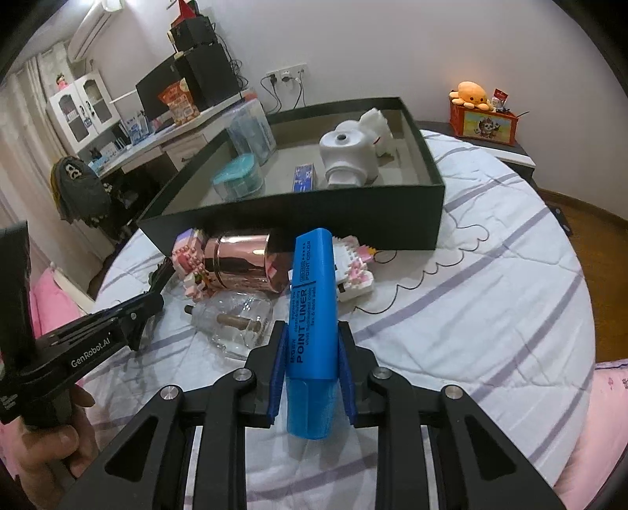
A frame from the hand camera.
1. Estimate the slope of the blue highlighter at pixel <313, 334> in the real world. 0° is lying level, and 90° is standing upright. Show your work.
Ends: upper <315, 228>; lower <310, 439>
Axis, lower to upper (right, down, forward): x=0.02, y=-0.90, z=0.44
Up: x=-0.22, y=-0.64, z=-0.73
Result: 14°
